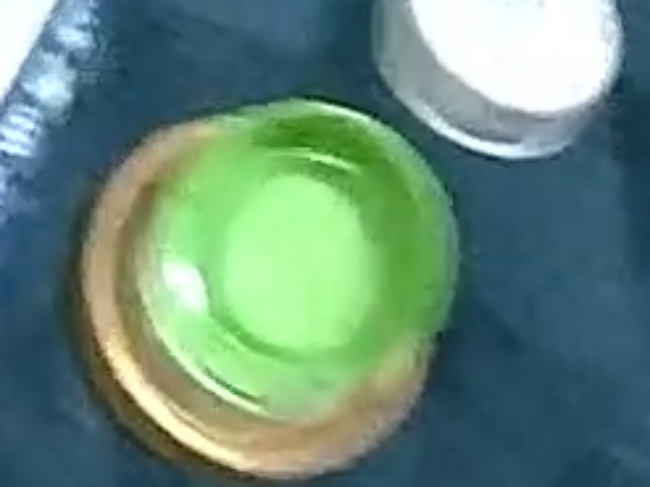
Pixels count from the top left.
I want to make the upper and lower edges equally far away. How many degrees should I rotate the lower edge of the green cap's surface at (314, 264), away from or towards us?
turn it away from us by 4 deg
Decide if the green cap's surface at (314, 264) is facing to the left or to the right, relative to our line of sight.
to the right
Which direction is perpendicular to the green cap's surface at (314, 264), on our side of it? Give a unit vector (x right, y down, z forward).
[0.25, -0.08, -0.97]
